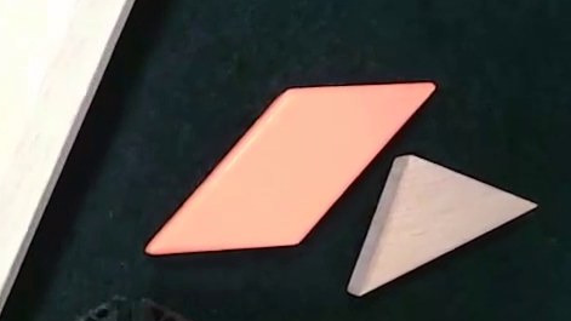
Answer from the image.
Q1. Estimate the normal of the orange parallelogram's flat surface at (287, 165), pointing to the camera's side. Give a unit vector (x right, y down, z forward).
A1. x=0.27, y=-0.04, z=-0.96

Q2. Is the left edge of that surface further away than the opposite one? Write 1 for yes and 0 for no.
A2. 0

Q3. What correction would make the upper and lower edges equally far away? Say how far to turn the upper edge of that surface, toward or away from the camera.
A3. Turn it 2 degrees toward the camera

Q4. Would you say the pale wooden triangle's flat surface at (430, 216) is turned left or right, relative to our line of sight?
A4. Right

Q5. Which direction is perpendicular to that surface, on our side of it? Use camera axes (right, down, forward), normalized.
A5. x=0.23, y=-0.05, z=-0.97

